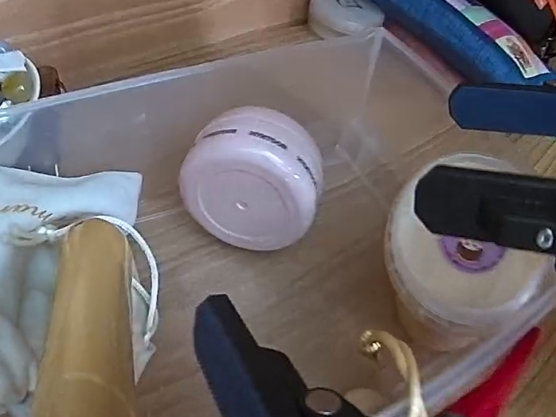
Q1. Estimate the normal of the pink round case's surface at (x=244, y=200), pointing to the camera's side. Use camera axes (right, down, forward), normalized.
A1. [-0.26, 0.66, -0.70]

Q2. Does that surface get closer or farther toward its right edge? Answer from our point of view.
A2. Closer.

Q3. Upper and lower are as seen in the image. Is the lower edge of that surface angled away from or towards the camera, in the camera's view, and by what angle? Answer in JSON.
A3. {"direction": "away", "degrees": 43}

